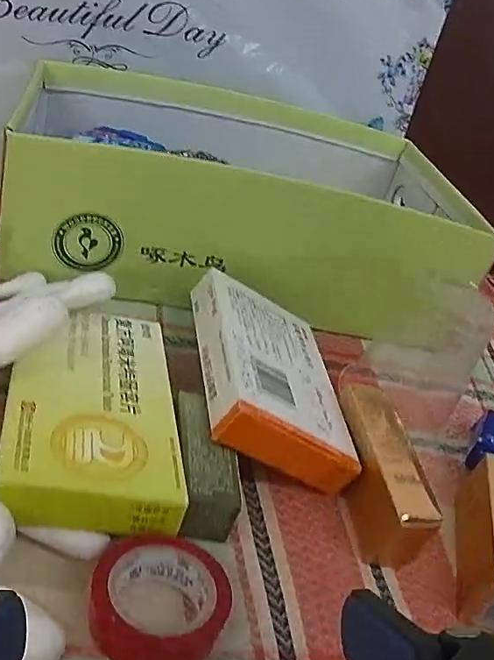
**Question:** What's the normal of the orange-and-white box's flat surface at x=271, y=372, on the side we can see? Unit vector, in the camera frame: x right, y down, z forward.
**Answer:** (0.60, -0.71, -0.37)

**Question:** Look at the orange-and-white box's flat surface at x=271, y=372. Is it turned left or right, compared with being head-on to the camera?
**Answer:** Right

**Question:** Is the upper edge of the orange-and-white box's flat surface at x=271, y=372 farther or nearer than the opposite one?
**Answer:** Farther

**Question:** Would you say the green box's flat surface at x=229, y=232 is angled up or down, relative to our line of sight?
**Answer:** Down

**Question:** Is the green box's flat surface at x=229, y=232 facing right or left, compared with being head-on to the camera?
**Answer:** Right

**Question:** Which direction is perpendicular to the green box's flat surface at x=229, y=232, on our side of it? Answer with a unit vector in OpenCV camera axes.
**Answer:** (0.15, 0.61, -0.78)

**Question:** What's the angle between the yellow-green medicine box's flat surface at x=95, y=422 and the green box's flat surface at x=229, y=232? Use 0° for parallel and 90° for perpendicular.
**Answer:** 84°

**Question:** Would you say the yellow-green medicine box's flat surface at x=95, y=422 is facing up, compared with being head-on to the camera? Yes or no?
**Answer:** Yes

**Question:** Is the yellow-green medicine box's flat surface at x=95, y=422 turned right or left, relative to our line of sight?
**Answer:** Right

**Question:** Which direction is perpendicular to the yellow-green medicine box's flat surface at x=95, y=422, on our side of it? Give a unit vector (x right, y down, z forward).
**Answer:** (0.31, -0.83, -0.46)

